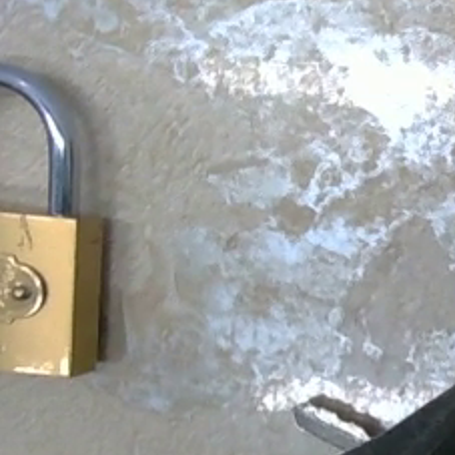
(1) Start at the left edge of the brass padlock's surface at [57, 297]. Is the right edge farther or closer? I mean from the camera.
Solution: Closer
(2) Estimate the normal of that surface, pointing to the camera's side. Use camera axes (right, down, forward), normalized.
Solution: (-0.38, 0.05, -0.92)
